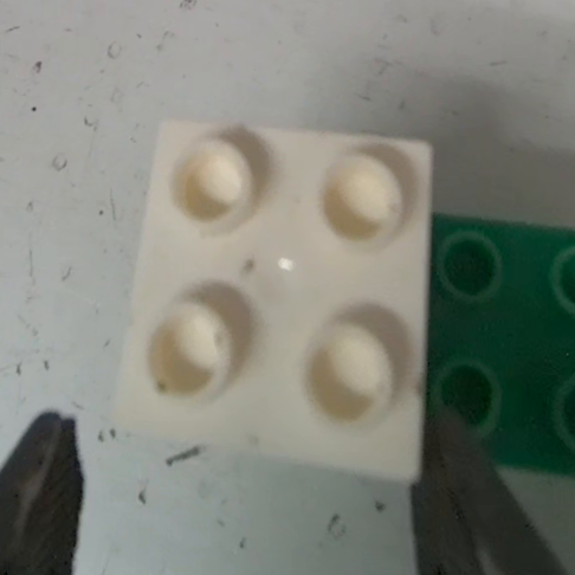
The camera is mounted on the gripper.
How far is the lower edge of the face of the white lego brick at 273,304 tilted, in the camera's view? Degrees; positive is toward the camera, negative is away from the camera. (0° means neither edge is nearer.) 3
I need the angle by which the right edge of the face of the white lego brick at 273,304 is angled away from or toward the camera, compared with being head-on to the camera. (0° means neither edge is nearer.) 5 deg toward
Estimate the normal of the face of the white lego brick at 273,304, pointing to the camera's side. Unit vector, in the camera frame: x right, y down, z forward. (-0.07, -0.07, -0.99)
